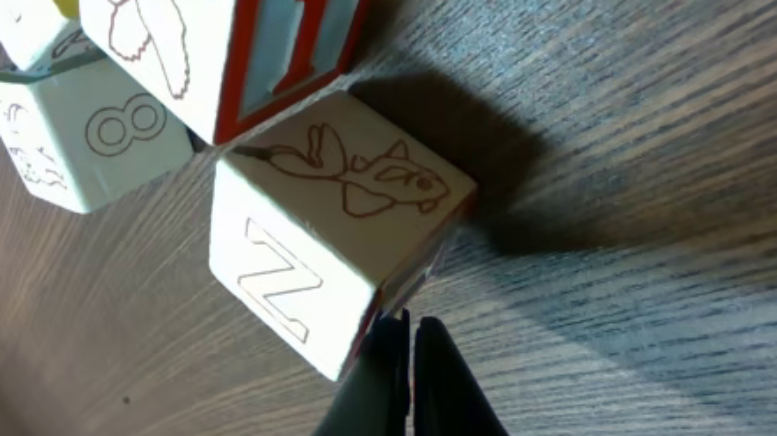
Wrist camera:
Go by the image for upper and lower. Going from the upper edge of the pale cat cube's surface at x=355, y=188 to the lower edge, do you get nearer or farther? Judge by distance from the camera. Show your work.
Normal (right, down, forward): [0.25, -0.62, -0.74]
Result: Nearer.
